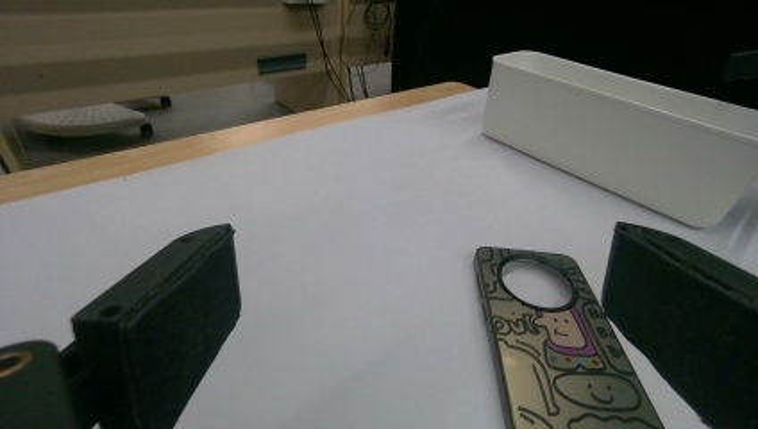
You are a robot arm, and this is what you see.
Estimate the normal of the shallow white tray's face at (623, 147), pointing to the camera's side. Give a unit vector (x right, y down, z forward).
[-0.73, 0.41, -0.55]
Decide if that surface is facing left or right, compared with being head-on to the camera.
left
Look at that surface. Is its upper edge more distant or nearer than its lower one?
nearer
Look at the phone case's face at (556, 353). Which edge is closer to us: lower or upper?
lower
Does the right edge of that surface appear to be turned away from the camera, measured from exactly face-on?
yes
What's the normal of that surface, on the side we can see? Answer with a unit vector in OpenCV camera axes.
[0.07, -0.82, -0.57]
